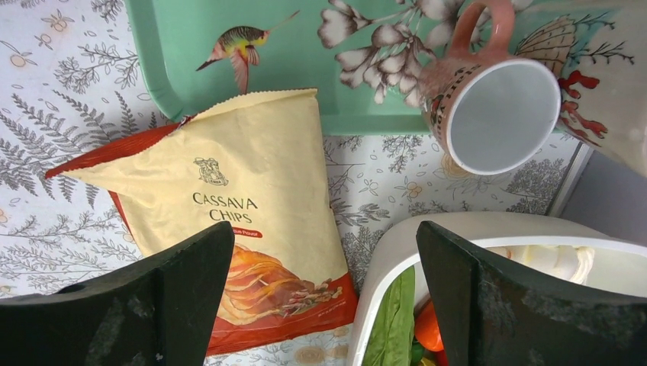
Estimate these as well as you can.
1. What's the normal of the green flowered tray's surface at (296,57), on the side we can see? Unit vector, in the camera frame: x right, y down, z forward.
x=0.09, y=0.47, z=-0.88
